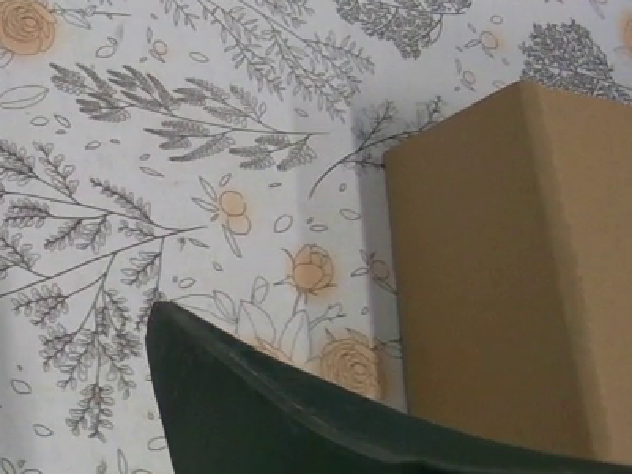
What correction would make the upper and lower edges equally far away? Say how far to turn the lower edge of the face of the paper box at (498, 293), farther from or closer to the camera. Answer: turn it farther from the camera by 8°
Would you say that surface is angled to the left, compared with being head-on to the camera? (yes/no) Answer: yes
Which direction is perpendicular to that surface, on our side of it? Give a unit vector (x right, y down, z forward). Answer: [-0.78, -0.14, -0.61]
